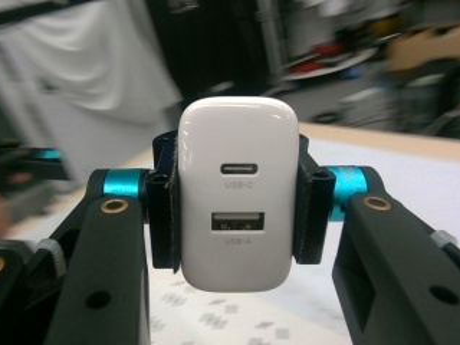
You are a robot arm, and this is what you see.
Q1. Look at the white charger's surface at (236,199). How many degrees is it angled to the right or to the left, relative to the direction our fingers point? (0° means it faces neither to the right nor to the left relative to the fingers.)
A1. left by 3°

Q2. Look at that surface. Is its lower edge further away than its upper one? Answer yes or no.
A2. yes

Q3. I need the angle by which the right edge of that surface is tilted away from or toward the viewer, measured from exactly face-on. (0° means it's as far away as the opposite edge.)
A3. away by 4°

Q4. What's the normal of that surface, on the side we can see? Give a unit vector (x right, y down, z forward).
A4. [0.04, 0.16, -0.99]

